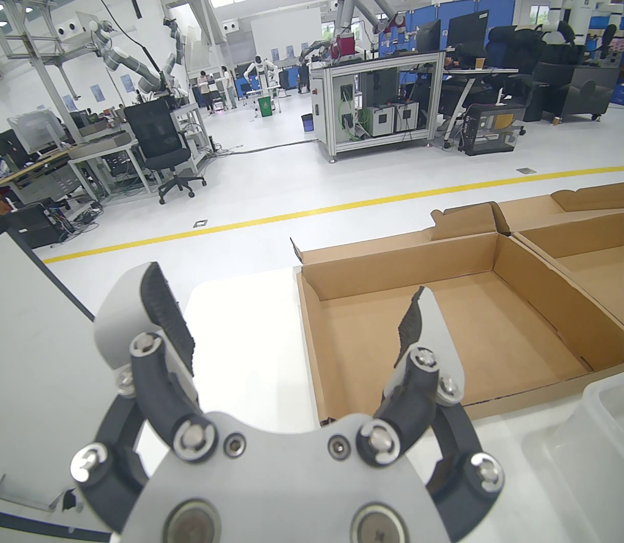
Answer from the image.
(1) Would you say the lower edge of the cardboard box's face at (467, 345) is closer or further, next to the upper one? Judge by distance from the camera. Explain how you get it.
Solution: Normal (right, down, forward): [-0.11, -0.77, -0.63]
Result: closer
